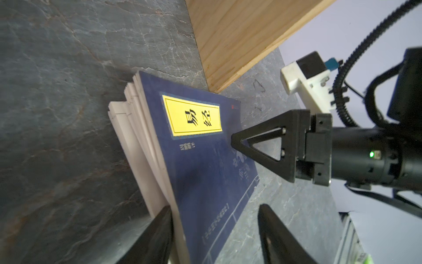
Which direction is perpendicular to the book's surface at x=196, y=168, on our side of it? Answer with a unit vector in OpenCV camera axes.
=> [0.82, -0.31, -0.48]
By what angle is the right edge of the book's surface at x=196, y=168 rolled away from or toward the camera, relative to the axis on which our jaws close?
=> 55 degrees away
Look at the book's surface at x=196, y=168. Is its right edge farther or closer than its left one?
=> Farther
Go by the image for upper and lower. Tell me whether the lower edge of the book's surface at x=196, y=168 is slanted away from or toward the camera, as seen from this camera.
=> Toward
